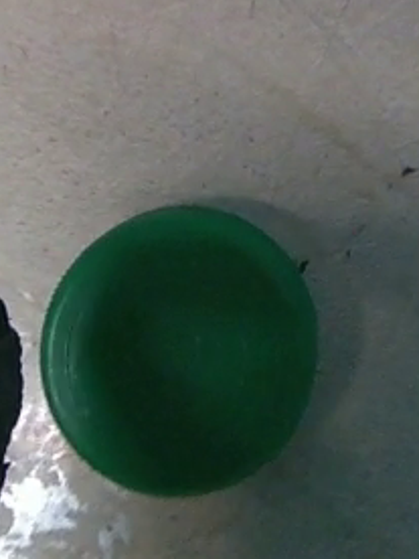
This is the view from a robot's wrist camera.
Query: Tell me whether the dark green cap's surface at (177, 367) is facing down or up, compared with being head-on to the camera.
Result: down
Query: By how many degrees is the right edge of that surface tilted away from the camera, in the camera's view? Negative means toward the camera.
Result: -7
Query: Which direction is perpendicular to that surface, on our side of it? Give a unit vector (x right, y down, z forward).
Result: [-0.08, 0.10, -0.99]
